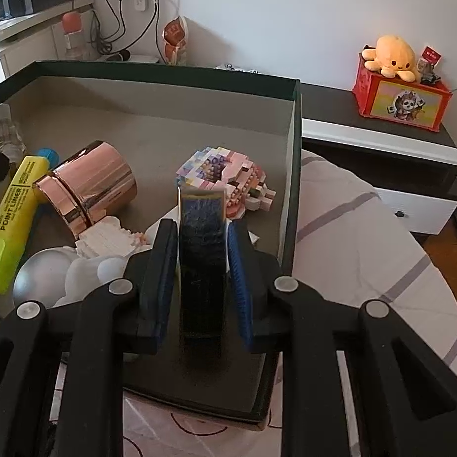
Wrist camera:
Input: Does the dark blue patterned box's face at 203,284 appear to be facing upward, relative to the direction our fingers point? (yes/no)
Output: yes
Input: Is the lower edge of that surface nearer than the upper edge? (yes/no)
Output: no
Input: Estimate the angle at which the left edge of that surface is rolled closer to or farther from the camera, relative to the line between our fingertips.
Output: 2 degrees closer
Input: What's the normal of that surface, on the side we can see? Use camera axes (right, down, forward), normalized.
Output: [0.14, 0.12, -0.98]
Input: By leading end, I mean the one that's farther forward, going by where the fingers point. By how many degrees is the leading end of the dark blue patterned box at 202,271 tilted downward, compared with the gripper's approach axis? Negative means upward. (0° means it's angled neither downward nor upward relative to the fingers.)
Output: -67
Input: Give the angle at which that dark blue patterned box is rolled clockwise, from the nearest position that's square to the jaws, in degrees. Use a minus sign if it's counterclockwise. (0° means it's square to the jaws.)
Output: -2
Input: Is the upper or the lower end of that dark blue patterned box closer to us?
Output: upper
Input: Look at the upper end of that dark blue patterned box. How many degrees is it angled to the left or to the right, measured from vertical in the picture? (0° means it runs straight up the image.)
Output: 1 degree left
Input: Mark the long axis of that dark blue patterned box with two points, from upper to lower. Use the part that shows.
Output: 200,185 and 203,356
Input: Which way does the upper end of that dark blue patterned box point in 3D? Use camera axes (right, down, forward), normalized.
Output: [-0.02, -0.99, -0.11]
